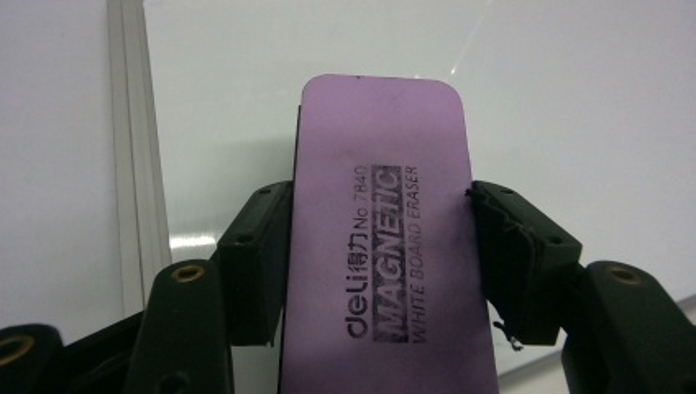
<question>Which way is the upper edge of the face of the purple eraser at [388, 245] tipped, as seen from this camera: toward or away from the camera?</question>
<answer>away</answer>
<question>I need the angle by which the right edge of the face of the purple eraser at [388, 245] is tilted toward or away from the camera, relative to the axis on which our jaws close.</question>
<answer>4 deg away</answer>
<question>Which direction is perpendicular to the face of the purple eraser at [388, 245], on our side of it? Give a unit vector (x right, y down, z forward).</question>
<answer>x=0.07, y=-0.38, z=-0.92</answer>
